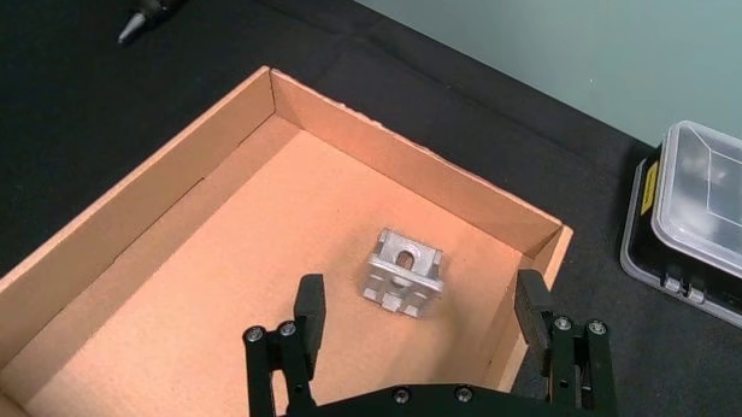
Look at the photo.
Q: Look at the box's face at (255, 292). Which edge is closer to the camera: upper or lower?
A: lower
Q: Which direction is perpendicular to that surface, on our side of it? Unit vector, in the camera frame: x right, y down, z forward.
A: (0.08, -0.51, -0.86)
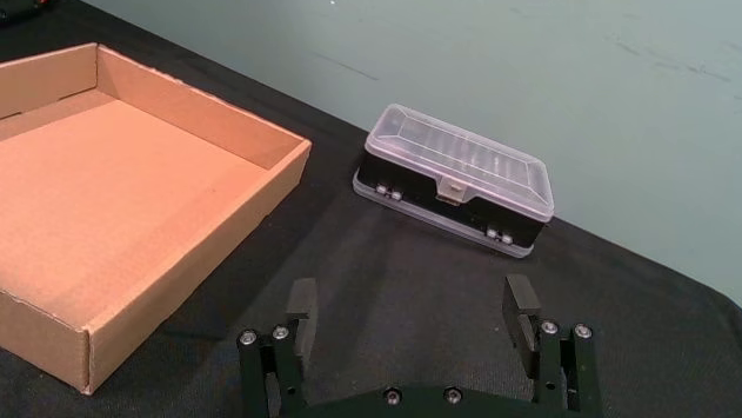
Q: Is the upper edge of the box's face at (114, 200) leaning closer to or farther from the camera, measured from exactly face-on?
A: farther
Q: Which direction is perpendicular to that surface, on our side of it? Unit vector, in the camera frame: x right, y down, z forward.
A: (0.30, -0.76, -0.58)
